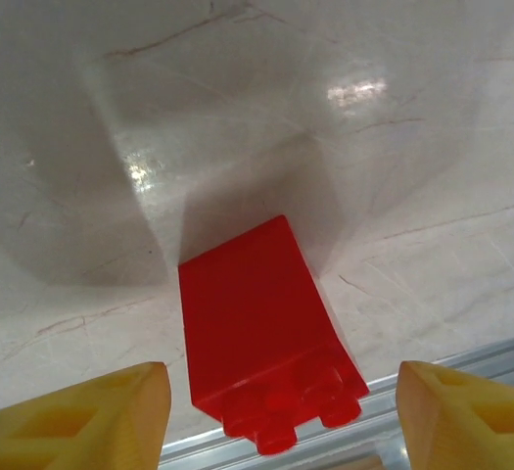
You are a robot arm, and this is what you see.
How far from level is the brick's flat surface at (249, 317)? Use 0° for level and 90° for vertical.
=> 89°
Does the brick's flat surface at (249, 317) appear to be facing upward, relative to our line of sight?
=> yep
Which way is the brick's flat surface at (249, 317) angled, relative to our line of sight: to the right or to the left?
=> left
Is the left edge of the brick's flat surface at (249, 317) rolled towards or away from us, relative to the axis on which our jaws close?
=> away
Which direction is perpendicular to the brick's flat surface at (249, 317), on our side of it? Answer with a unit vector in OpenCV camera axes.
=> (-0.39, -0.63, -0.68)
